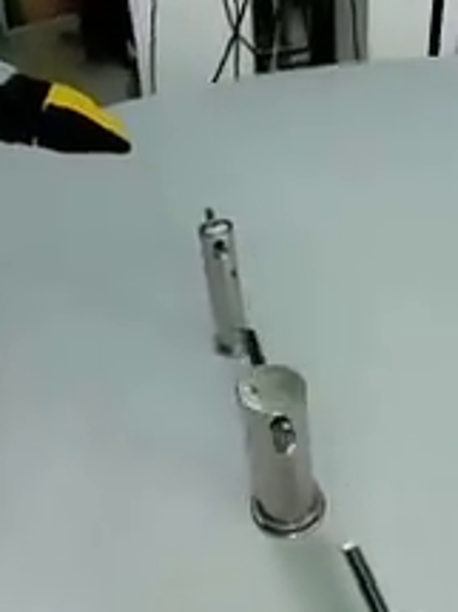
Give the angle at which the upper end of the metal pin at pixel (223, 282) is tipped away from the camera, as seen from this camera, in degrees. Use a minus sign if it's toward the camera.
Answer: -36
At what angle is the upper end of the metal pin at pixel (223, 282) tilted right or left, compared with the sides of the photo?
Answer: 8° left
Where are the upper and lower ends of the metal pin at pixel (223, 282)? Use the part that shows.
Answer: (213, 208) and (234, 356)
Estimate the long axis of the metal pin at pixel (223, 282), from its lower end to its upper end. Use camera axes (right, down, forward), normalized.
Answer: x=-0.12, y=-0.78, z=-0.61
